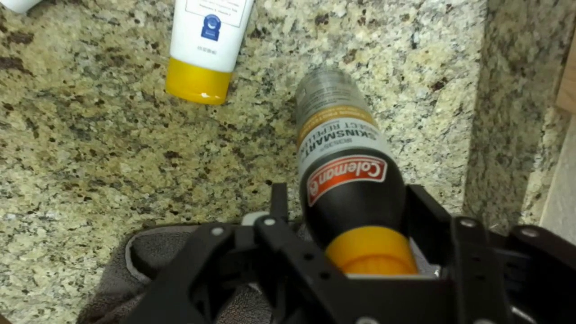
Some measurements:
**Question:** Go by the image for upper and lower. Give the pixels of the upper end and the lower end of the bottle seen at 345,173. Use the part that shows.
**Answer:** 322,68 and 369,282

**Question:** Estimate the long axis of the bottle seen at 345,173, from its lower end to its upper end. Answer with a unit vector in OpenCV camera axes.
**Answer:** [-0.02, -0.66, 0.75]

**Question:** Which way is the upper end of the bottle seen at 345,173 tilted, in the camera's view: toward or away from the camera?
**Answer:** away

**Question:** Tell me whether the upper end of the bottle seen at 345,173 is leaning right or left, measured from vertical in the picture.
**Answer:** left

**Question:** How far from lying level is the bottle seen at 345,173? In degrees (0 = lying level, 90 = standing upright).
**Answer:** 82°

